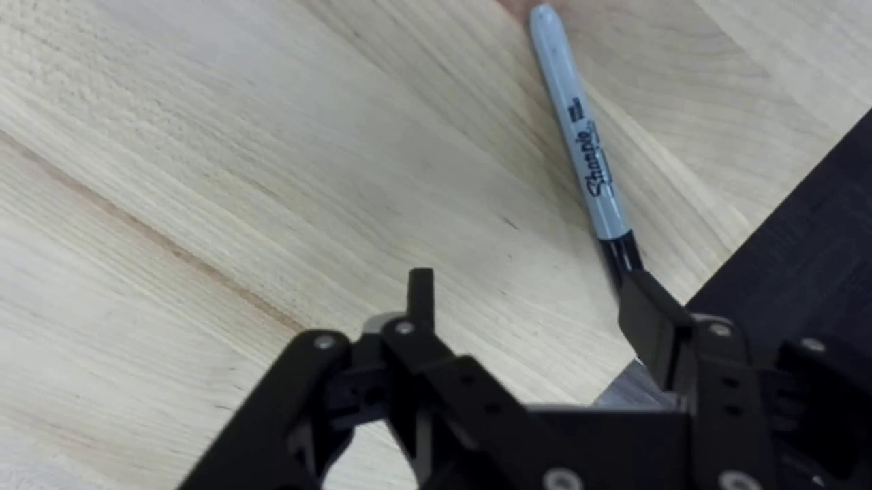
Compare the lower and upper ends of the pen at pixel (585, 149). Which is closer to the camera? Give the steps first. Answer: Ends: upper (537, 6); lower (631, 284)
Axis, lower to upper (right, down, forward): [-0.39, -0.89, -0.24]
Result: upper
